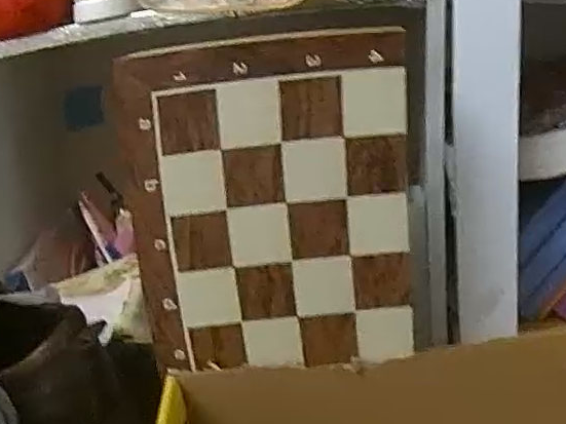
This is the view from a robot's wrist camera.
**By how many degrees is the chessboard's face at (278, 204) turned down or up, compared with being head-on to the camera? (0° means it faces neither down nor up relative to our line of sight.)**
down by 15 deg

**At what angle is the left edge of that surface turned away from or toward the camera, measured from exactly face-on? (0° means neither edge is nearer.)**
away from the camera by 6 deg

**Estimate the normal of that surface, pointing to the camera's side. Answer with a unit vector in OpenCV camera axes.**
[-0.10, 0.27, -0.96]

